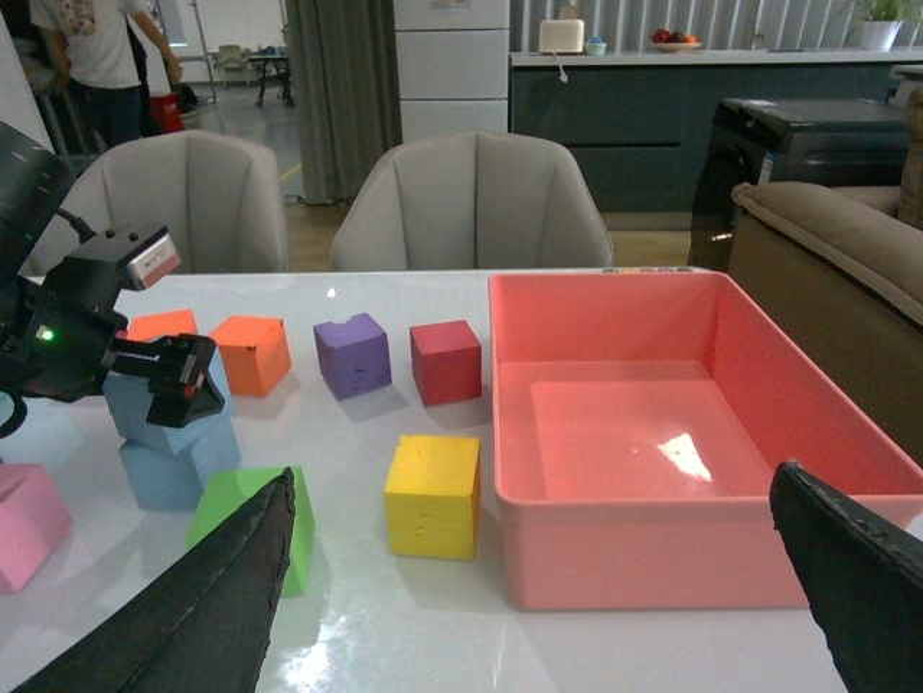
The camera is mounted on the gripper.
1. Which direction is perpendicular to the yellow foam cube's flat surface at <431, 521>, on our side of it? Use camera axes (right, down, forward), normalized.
x=-0.12, y=0.50, z=-0.86
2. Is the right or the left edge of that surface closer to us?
right
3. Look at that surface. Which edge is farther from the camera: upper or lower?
lower
